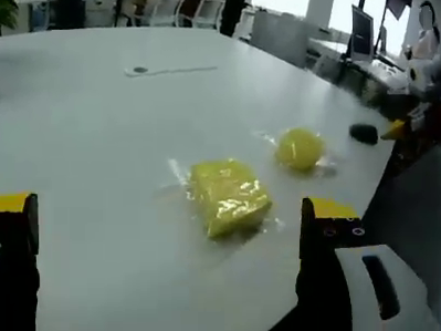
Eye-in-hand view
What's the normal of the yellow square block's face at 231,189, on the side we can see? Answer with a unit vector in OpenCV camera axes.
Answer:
[0.24, -0.69, -0.68]
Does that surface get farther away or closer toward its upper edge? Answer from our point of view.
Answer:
Farther away
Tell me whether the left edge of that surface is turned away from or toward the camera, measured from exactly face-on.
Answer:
Toward
